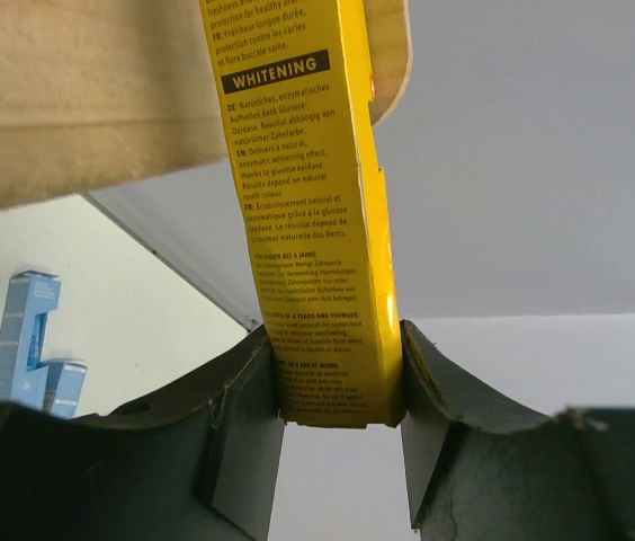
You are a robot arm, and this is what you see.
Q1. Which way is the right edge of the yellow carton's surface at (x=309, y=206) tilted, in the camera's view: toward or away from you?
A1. toward

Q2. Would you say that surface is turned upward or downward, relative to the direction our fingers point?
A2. up

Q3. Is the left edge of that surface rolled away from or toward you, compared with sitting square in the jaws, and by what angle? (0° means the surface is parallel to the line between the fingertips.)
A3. away by 16 degrees

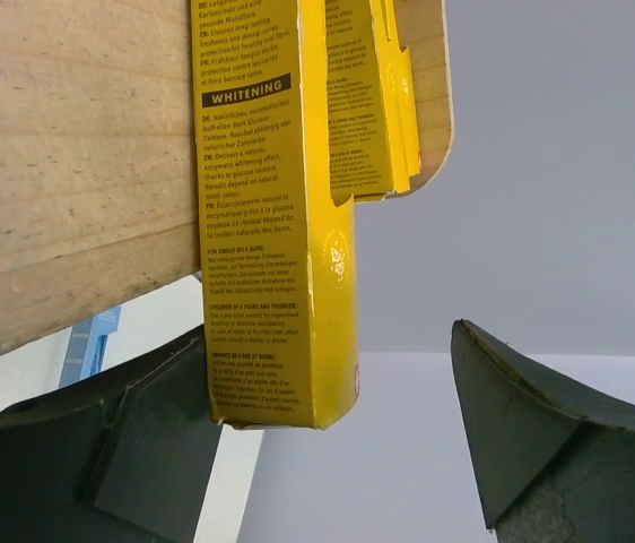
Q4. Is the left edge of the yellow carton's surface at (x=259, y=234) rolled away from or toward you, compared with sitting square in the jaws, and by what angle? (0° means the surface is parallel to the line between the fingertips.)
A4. away by 21 degrees

